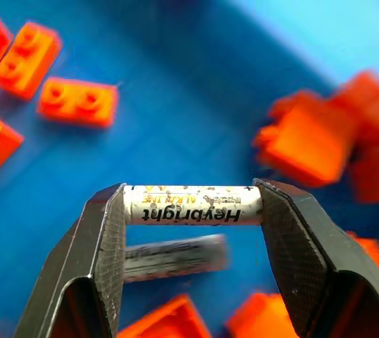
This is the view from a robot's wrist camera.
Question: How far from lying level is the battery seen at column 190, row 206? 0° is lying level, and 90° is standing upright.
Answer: 4°

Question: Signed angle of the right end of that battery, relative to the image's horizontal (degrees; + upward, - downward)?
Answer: 1

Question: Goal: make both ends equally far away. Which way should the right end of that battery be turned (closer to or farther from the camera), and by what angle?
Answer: turn it 2° closer to the camera

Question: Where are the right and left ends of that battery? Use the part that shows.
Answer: column 261, row 204 and column 123, row 208

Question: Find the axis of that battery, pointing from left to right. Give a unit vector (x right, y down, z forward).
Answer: [1.00, -0.03, 0.04]

